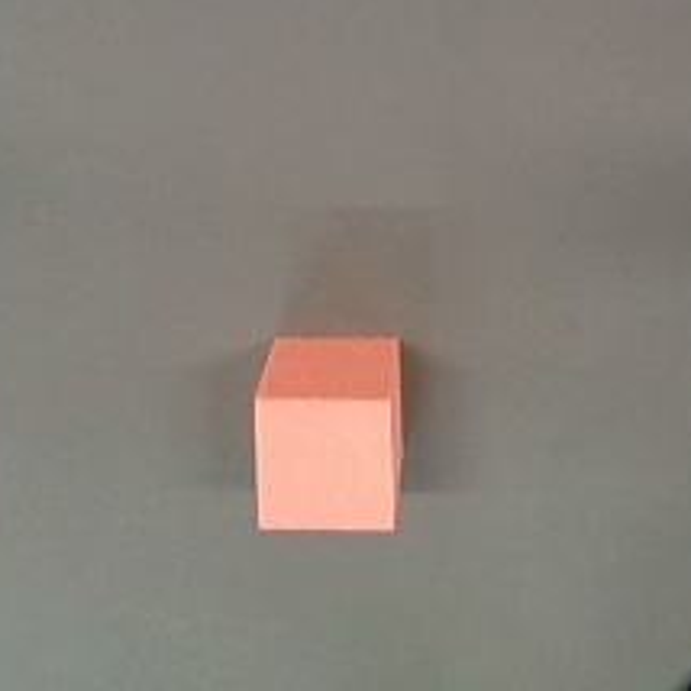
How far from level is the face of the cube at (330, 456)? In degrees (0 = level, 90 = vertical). 2°.
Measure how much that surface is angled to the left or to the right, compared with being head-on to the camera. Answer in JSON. {"direction": "left", "degrees": 7}
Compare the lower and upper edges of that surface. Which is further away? Lower.
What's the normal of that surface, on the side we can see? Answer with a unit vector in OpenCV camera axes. x=-0.10, y=0.44, z=-0.89
